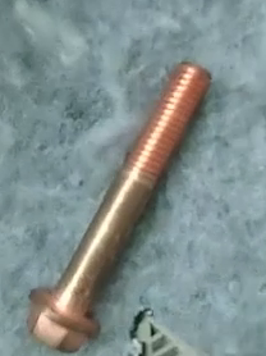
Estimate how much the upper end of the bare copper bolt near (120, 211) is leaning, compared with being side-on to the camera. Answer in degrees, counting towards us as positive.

5

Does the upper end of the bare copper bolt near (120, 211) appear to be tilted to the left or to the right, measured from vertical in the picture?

Right.

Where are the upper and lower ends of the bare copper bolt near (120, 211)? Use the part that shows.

(199, 65) and (47, 345)

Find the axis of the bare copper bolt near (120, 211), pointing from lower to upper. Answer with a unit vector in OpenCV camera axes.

[0.46, -0.89, -0.02]

